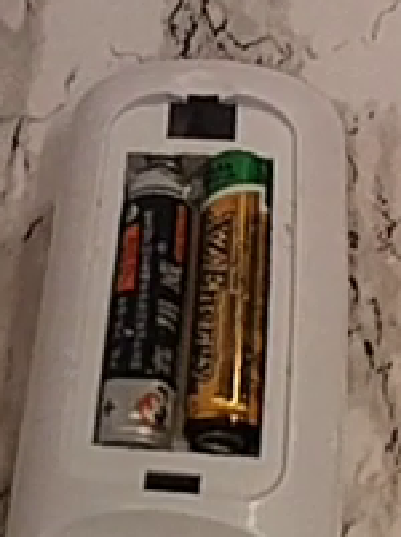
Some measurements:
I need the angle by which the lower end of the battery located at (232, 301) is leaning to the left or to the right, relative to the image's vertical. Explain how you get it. Ends: lower (218, 452); upper (243, 151)
Result: to the left by 5°
